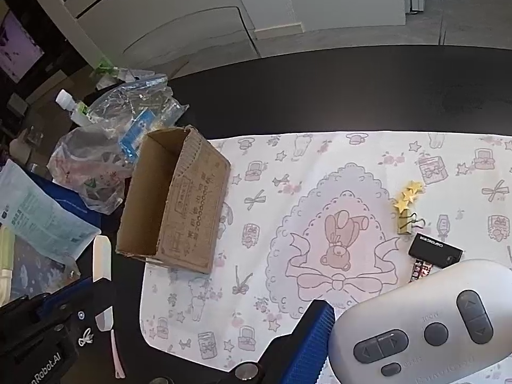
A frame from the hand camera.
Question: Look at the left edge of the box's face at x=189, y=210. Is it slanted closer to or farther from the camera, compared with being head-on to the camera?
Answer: Closer

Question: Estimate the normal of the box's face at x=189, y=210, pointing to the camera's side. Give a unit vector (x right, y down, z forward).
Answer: (0.86, 0.00, -0.52)

